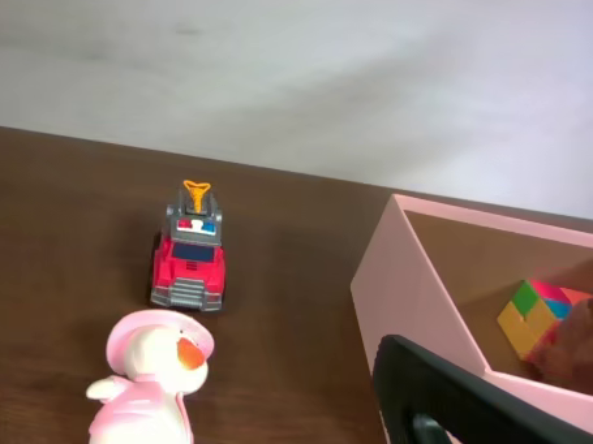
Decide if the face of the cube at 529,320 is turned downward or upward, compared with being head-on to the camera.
up

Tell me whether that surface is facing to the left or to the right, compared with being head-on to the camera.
left

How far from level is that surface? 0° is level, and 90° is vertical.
90 degrees

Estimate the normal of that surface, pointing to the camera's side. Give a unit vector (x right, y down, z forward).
[-0.96, -0.19, -0.23]

